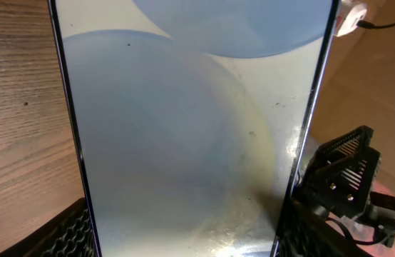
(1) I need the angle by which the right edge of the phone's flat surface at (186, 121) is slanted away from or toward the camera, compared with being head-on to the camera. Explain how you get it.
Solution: Normal (right, down, forward): [0.08, 0.39, -0.92]
Result: 2° away from the camera
